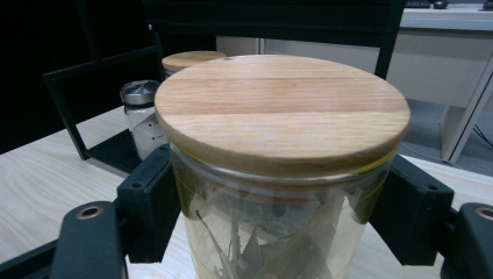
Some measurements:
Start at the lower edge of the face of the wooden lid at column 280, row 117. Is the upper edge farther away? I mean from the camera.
yes
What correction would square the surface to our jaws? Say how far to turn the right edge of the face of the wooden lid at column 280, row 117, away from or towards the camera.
0 degrees
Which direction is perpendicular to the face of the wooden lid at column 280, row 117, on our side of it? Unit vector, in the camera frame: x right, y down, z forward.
[0.01, -0.81, -0.58]
